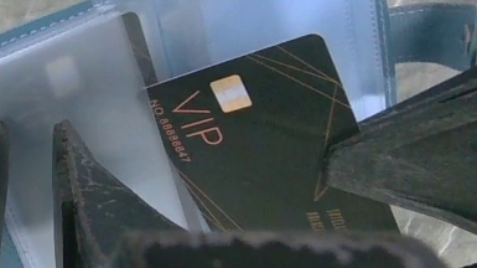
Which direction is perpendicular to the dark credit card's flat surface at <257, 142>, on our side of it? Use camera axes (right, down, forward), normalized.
[-0.03, 0.48, -0.87]
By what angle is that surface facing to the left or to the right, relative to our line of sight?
left by 1°
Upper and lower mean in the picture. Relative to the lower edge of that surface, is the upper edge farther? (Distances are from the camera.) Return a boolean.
false
